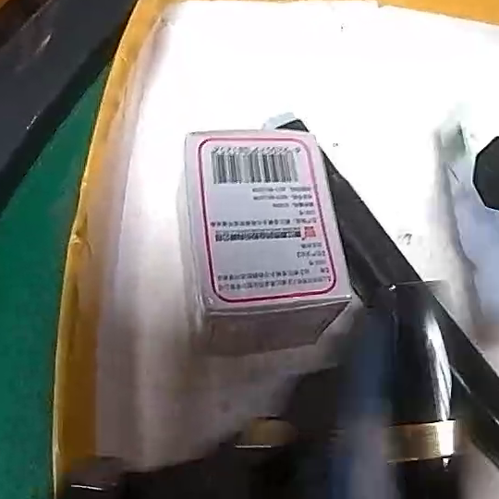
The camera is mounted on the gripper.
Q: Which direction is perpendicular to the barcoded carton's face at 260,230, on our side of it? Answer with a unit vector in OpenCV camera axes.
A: x=0.15, y=-0.37, z=-0.92
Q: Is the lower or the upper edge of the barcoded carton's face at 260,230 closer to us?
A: Lower.
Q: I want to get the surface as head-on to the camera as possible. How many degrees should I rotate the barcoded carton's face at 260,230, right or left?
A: Turn it 11° left.
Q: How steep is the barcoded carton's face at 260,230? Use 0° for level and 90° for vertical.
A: 3°.
